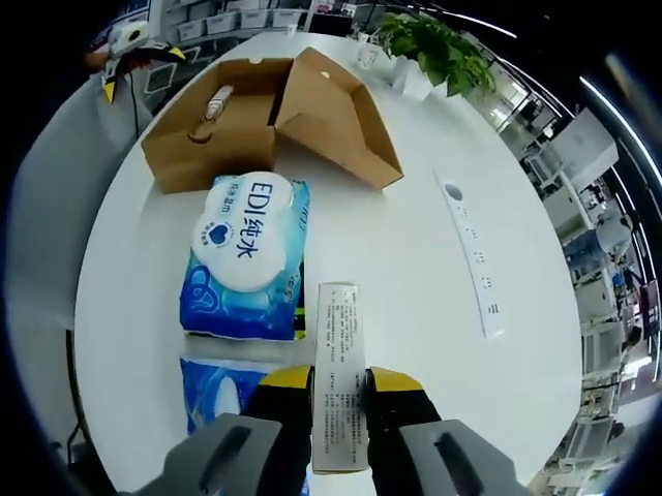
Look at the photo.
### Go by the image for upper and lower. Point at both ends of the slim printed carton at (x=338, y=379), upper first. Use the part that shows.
(x=336, y=282) and (x=342, y=474)

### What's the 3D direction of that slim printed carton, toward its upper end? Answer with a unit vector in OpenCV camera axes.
(0.00, -0.70, 0.72)

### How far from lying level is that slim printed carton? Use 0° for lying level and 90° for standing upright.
19°

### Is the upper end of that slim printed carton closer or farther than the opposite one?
farther

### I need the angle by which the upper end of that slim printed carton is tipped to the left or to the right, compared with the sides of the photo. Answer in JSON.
{"direction": "left", "degrees": 2}

